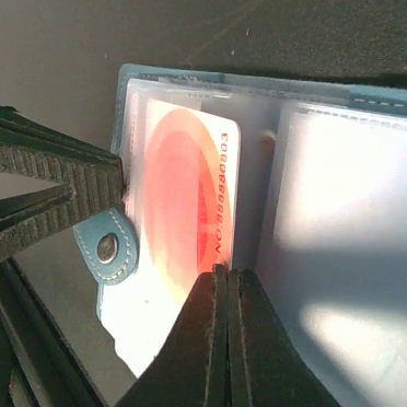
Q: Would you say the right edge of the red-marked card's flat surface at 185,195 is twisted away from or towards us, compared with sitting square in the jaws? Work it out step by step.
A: Normal (right, down, forward): x=-0.79, y=0.09, z=-0.60
Line between the fingertips: x=1.00, y=0.00, z=-0.05
Result: towards
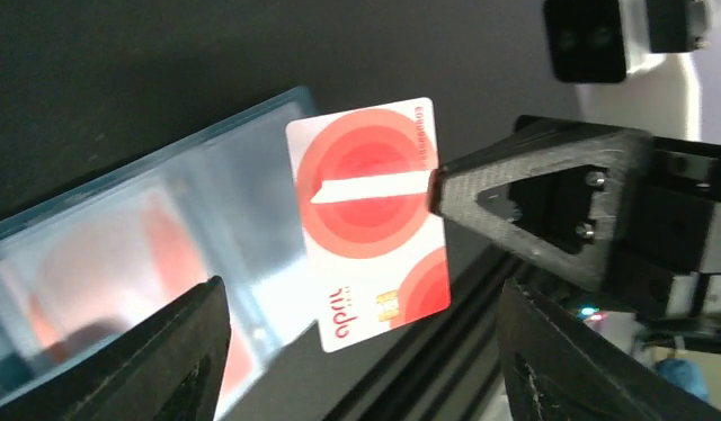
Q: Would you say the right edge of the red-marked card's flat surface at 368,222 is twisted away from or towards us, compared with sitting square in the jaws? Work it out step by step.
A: Normal (right, down, forward): x=0.38, y=0.27, z=-0.88
Line between the fingertips: x=1.00, y=0.01, z=-0.02
Result: away
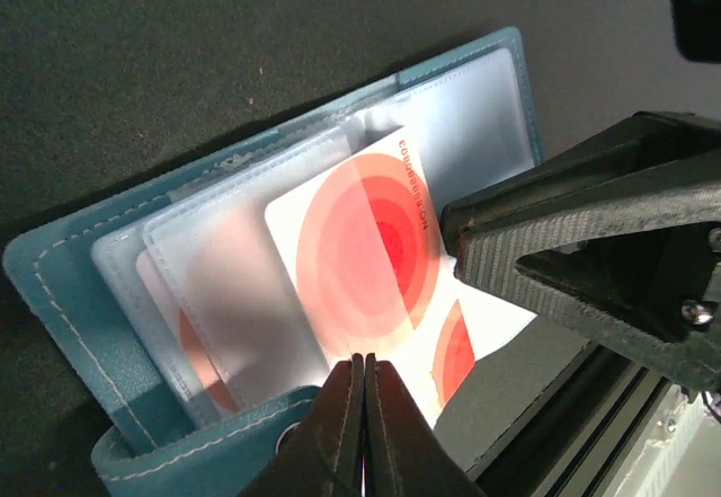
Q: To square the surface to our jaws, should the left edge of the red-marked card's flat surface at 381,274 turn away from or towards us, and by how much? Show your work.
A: Normal (right, down, forward): x=0.67, y=0.08, z=-0.74
Line between the fingertips: x=1.00, y=0.00, z=-0.02
Result: turn it away from us by 43°
